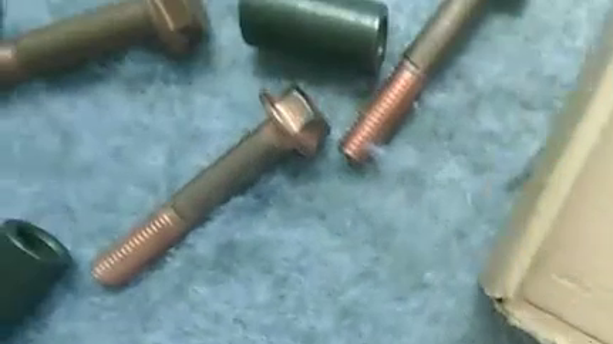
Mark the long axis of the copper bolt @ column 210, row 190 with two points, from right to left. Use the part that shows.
column 313, row 103 and column 100, row 283
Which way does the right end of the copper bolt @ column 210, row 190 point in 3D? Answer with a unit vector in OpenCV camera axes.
(0.75, -0.63, -0.18)
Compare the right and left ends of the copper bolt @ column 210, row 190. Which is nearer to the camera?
the right end
